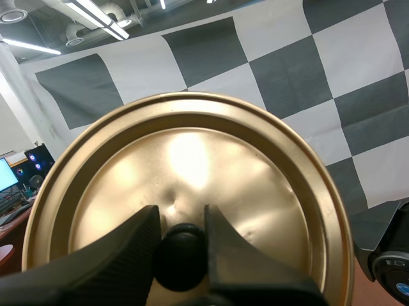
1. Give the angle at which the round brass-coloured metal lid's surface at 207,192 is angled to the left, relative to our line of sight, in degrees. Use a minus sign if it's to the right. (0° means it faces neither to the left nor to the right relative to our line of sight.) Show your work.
Normal (right, down, forward): [-0.05, -0.16, -0.99]
Result: 2
